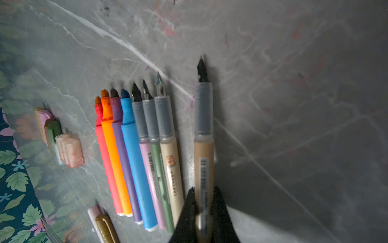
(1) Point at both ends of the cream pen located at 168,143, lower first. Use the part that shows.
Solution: 180,225 and 158,72
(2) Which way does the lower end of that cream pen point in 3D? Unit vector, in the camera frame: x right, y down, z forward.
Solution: (0.11, 0.97, 0.20)
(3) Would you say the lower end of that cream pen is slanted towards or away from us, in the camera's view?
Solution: Away
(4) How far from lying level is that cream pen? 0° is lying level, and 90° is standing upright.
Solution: 1 degree
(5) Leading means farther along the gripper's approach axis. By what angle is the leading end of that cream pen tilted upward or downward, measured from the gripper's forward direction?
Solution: 74 degrees up
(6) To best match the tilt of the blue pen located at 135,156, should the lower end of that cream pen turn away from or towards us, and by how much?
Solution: Turn it 2 degrees towards us
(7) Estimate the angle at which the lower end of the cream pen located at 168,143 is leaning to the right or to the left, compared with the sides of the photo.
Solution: 8 degrees right
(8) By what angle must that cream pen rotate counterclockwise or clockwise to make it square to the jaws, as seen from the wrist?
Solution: Turn it 6 degrees CW
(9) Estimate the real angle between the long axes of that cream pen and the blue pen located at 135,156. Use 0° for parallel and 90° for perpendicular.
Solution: 2 degrees
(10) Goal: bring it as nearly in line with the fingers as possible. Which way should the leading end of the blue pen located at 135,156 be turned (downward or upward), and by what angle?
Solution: Turn it 72 degrees down
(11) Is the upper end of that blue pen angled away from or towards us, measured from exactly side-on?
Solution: Towards
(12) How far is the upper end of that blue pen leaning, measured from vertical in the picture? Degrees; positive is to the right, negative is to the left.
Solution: -12
